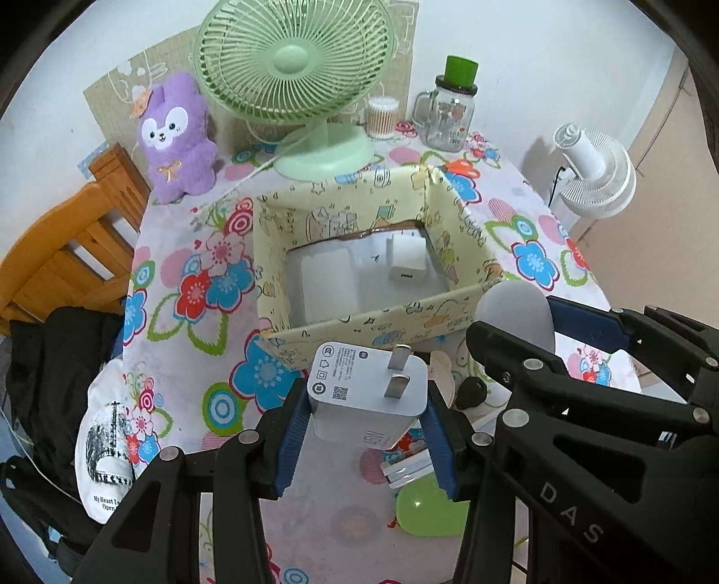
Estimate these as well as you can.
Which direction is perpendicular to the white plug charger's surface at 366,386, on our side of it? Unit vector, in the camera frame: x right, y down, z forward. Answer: x=0.04, y=-0.71, z=-0.71
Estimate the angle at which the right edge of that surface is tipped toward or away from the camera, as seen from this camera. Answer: 4 degrees away from the camera
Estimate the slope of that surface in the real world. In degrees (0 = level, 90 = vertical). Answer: 17 degrees
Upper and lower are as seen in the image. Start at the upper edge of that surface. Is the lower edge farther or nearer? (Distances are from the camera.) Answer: nearer
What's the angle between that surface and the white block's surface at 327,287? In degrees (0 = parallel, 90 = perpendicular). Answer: 19 degrees
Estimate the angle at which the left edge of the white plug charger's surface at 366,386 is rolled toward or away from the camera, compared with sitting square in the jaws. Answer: 2 degrees toward the camera
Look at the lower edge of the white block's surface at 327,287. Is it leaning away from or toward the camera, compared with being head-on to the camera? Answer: toward the camera
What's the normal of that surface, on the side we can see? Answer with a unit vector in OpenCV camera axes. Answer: x=-0.05, y=-0.45, z=-0.89
